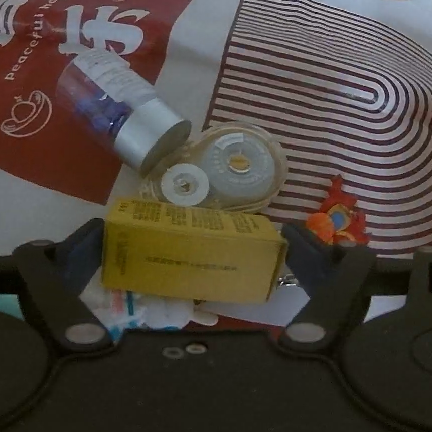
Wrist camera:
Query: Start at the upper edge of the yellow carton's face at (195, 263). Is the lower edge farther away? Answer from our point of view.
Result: yes
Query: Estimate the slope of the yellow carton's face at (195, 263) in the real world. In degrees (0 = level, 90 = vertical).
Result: 44°
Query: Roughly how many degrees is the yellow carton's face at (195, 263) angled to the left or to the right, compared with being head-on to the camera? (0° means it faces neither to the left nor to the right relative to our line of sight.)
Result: right by 4°
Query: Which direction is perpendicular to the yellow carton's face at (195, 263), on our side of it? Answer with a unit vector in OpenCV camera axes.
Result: (0.11, 0.39, -0.91)
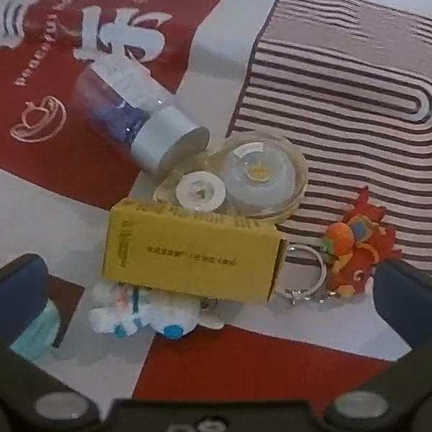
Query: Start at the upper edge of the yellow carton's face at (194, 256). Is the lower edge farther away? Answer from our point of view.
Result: yes
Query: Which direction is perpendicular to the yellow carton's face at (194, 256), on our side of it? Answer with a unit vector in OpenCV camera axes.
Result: (0.02, 0.14, -0.99)
